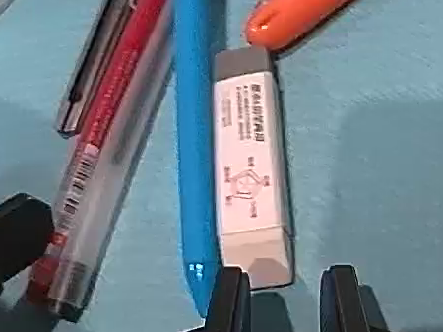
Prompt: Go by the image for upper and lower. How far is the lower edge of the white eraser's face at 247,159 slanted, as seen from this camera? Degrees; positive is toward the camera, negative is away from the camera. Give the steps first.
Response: Normal (right, down, forward): x=-0.33, y=-0.43, z=-0.84
Result: 28

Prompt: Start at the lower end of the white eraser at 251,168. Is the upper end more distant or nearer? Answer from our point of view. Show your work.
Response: Ends: upper 245,47; lower 256,288
Axis, lower to upper (right, down, forward): x=-0.02, y=-0.90, z=0.45
Result: More distant

